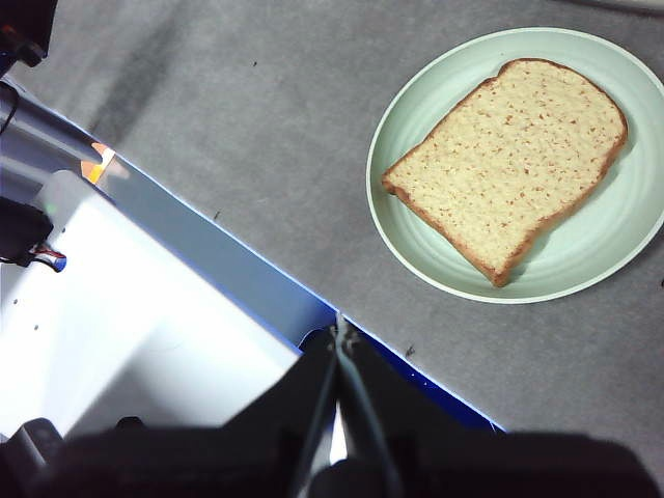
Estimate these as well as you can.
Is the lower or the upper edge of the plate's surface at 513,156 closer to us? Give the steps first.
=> Normal (right, down, forward): (-0.35, -0.25, -0.90)
Result: The lower edge
